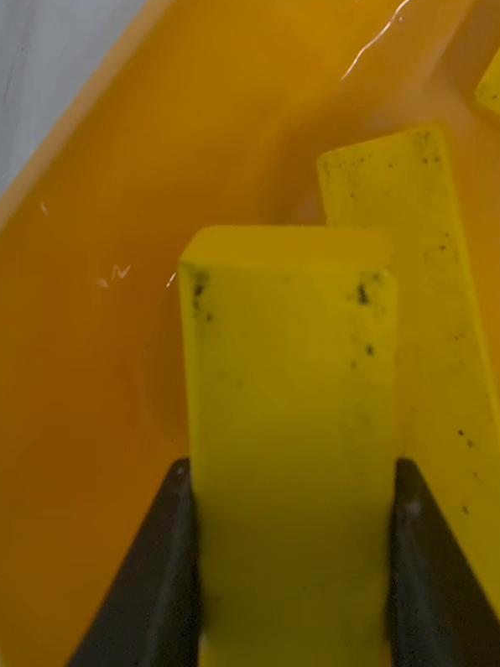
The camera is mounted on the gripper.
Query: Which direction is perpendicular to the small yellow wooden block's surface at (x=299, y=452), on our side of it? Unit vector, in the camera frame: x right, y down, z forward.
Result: [-0.12, 0.40, -0.91]
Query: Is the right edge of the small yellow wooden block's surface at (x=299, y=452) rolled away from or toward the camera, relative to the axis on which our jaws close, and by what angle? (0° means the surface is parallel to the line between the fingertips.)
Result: toward the camera by 4 degrees
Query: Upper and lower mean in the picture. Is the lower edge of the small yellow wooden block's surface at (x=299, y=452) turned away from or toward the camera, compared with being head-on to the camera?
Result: away from the camera
